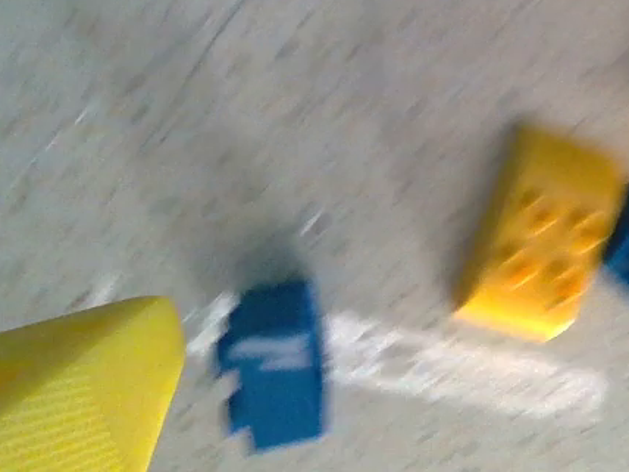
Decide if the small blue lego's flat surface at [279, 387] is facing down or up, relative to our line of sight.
Down

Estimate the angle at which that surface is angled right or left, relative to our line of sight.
5° left

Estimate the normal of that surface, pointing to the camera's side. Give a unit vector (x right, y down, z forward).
(-0.05, 0.30, -0.95)

